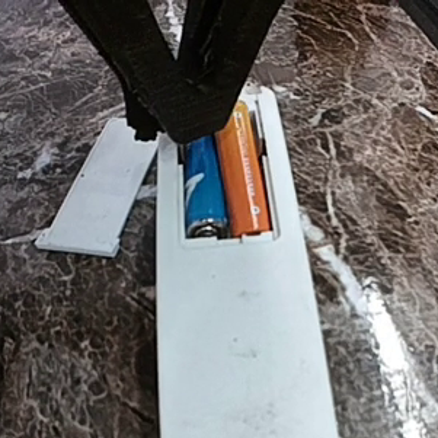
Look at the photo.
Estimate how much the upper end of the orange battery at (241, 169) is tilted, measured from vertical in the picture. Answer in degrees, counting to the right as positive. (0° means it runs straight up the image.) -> -9
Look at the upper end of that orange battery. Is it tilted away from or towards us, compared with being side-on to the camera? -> away
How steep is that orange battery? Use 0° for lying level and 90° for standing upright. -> 7°
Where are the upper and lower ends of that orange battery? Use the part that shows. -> (231, 103) and (251, 234)
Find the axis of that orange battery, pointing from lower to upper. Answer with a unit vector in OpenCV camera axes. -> x=-0.10, y=-0.83, z=0.55
